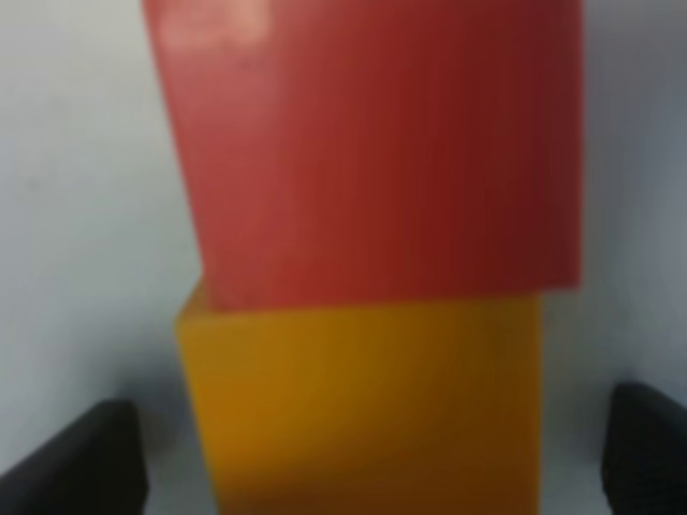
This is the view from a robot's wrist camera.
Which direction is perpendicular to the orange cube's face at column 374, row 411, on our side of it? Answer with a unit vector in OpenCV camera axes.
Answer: [0.01, 0.38, -0.92]
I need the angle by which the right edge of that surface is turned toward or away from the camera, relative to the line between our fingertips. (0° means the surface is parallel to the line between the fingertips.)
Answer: 0 deg.
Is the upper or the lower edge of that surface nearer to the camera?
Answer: Upper.
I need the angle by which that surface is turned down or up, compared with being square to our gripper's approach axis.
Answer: 0 deg.
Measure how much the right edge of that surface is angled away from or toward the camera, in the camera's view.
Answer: Away by 4 deg.
